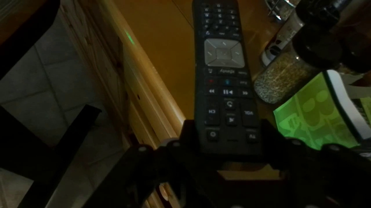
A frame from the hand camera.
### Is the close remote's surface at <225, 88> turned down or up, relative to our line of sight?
Up

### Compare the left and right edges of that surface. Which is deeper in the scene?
Right

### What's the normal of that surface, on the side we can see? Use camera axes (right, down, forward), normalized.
[0.09, -0.49, -0.87]

